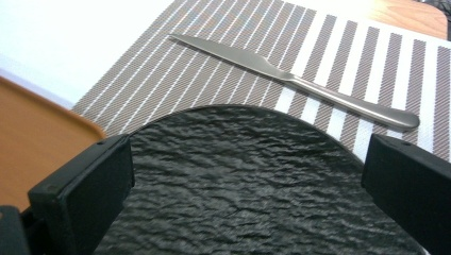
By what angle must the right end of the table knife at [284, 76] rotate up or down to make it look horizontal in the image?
turn it up by 22°
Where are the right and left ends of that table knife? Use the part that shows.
[415, 130] and [171, 30]
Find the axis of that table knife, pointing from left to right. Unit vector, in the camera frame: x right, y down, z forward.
x=0.87, y=0.43, z=-0.22
